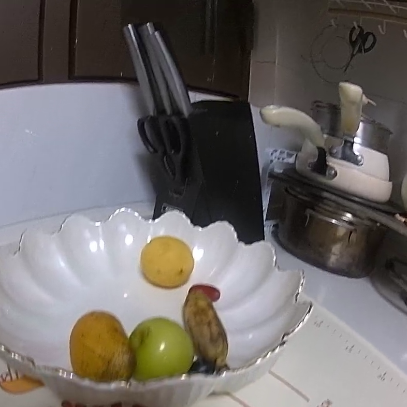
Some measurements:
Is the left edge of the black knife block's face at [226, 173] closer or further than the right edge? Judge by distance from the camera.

Closer.

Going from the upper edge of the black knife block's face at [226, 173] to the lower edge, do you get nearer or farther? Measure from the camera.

Farther.

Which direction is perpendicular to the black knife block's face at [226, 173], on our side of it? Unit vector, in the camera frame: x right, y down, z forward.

[0.66, 0.23, -0.72]

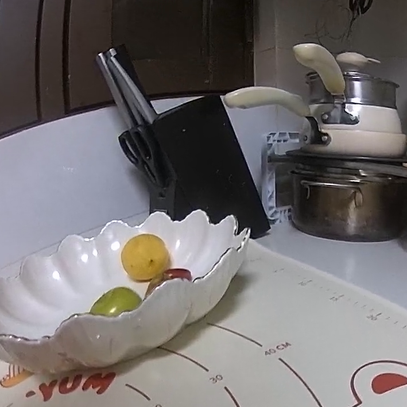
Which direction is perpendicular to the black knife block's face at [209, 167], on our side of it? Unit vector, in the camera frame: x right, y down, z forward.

[0.52, 0.07, -0.85]

